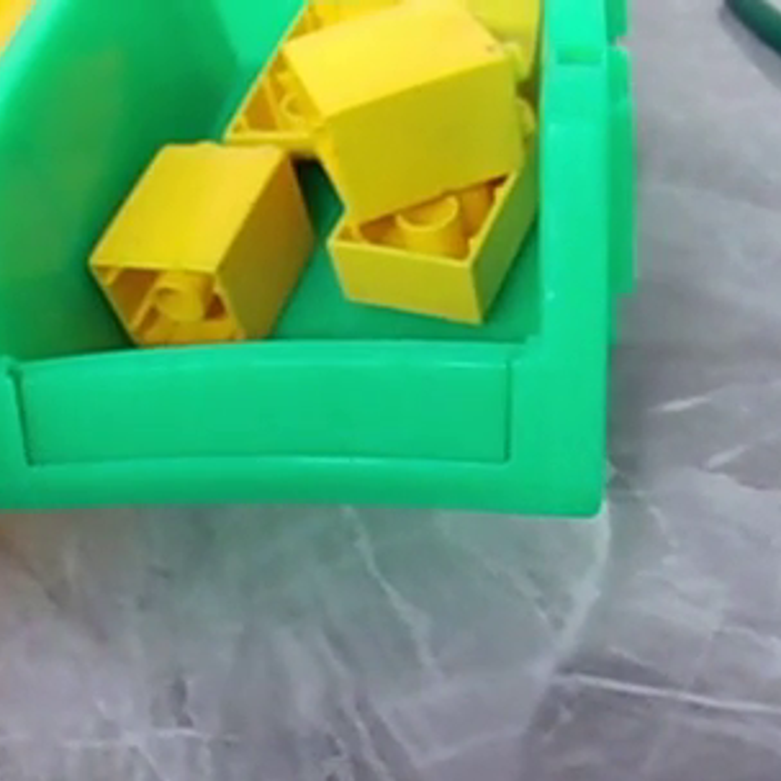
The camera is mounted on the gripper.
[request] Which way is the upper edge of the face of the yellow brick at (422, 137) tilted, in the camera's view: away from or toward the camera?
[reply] toward
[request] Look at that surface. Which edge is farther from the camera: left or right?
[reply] right
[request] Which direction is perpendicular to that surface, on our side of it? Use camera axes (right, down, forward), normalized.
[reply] (0.28, 0.73, -0.62)
